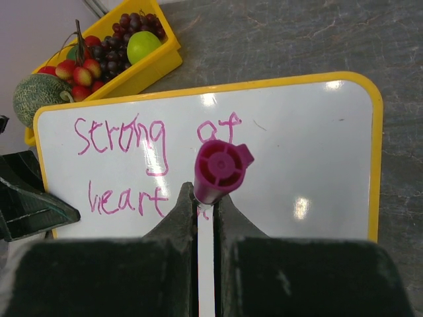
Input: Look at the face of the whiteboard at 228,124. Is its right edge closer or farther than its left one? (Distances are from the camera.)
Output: closer
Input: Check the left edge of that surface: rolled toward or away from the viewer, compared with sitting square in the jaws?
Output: away
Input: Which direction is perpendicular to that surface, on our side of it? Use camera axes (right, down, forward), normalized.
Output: [-0.40, 0.16, -0.90]
